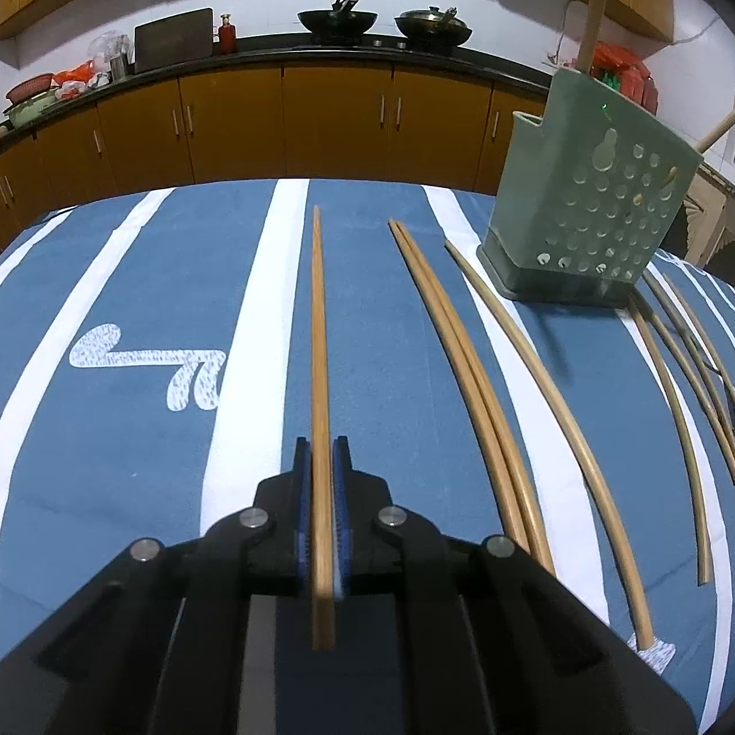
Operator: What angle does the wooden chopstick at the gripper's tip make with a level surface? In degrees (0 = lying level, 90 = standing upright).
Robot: 3°.
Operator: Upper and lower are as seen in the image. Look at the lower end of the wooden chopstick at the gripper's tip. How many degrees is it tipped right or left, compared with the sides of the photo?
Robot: 1° right.
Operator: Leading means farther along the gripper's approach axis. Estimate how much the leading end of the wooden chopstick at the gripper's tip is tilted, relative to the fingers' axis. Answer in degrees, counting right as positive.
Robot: -1
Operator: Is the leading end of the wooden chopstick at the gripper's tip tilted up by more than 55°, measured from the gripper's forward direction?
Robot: No.
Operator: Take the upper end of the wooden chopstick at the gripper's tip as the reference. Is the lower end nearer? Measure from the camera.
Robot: Yes.
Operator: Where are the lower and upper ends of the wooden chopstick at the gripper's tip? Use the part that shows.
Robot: (325,650) and (316,206)
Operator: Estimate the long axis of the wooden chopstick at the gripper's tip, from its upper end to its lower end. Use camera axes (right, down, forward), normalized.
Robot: x=0.10, y=0.76, z=-0.65
